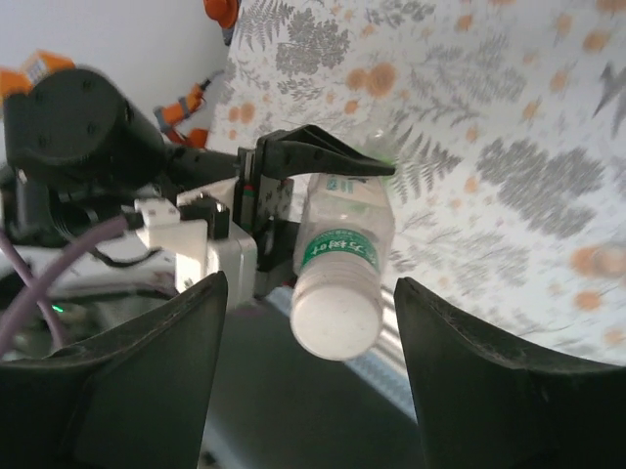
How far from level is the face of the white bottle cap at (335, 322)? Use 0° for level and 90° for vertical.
38°
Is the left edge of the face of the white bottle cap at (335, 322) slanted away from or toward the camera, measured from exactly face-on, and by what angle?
Away by 4°
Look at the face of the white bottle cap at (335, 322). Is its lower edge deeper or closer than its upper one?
Deeper
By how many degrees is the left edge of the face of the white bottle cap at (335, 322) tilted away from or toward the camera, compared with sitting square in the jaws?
Away by 6°
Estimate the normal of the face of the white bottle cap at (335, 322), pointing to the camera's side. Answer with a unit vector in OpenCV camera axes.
[-0.11, 0.30, -0.95]
